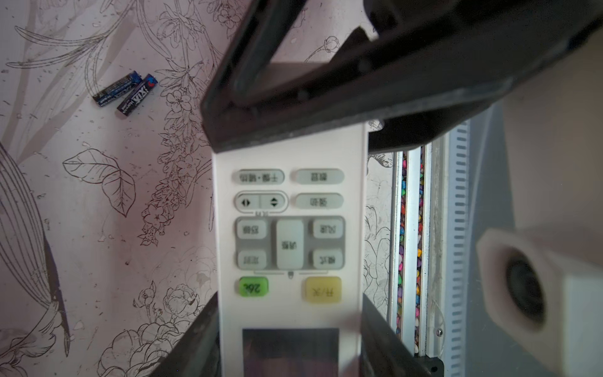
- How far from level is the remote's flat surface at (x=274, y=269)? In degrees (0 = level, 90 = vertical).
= 15 degrees
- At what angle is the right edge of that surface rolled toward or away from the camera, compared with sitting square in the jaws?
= away from the camera by 1 degree
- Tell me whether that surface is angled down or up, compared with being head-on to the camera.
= down
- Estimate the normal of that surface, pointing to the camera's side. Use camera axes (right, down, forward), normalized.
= [0.09, 0.13, -0.99]
